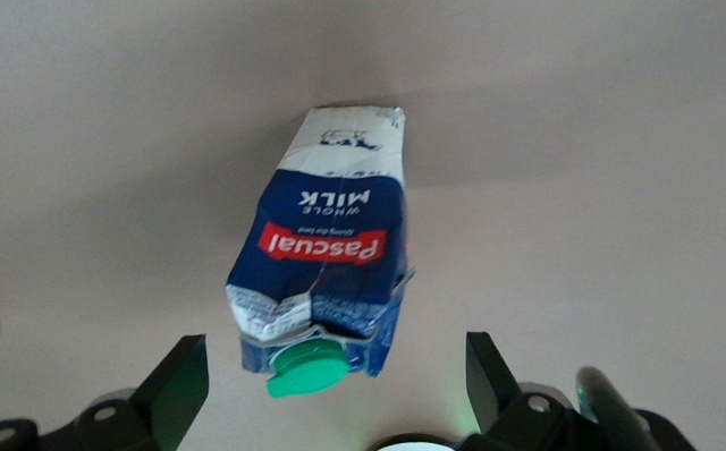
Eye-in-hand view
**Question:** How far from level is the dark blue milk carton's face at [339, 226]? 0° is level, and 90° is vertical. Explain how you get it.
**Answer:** Normal (right, down, forward): x=-0.01, y=-0.79, z=-0.61
Up: x=-0.03, y=0.59, z=-0.81
Result: 88 degrees.

